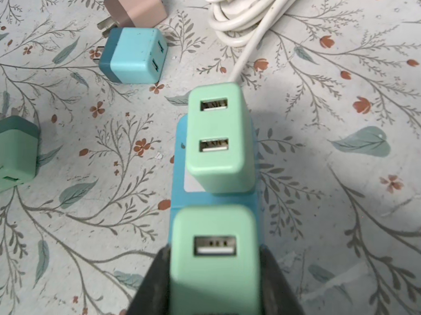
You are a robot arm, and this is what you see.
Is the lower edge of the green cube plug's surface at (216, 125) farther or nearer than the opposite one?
Nearer.

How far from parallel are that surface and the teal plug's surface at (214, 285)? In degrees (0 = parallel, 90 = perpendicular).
11 degrees.

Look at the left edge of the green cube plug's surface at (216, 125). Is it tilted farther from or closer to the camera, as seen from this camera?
Farther.

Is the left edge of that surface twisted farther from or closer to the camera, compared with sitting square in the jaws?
Farther.

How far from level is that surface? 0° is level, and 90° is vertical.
1 degree.

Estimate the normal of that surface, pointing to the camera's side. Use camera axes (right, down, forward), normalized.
[-0.24, -0.29, -0.92]

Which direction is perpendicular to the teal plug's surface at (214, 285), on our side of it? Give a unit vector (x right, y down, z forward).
[-0.05, -0.28, -0.96]

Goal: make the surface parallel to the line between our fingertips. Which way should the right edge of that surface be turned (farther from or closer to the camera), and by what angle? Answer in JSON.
{"turn": "farther", "degrees": 2}

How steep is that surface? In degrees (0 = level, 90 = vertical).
11 degrees.

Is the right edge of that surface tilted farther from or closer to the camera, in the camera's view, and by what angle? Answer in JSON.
{"direction": "closer", "degrees": 2}

